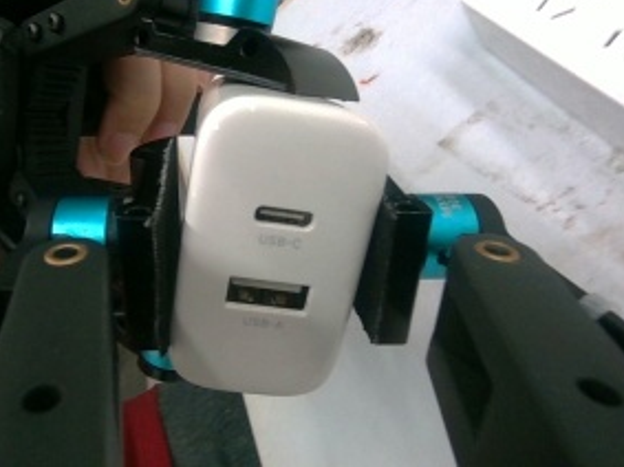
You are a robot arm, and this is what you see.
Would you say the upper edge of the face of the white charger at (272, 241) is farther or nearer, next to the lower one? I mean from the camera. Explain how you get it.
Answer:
Normal (right, down, forward): [0.21, 0.36, -0.91]
Result: nearer
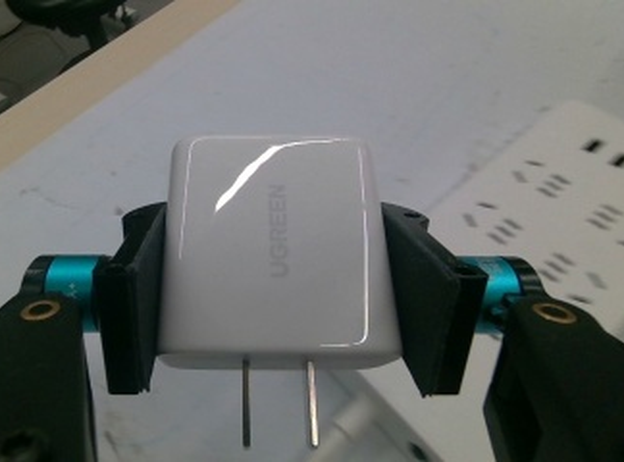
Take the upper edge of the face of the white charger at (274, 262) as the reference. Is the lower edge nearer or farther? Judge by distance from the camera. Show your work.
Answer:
Normal (right, down, forward): [0.10, -0.38, -0.92]
Result: nearer
